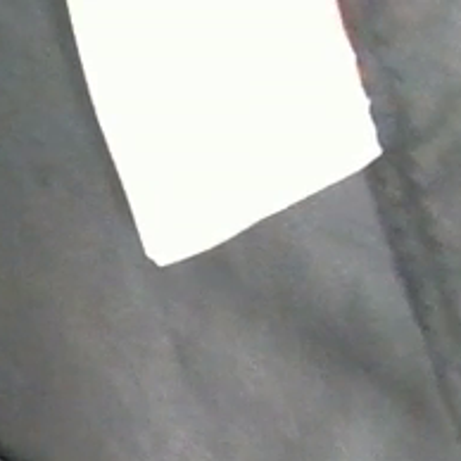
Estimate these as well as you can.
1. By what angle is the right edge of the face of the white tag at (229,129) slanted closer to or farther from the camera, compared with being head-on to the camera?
Farther by 15°
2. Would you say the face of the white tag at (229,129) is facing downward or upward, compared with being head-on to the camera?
Down
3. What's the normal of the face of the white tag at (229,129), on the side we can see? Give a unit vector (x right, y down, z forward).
x=0.25, y=0.41, z=-0.88
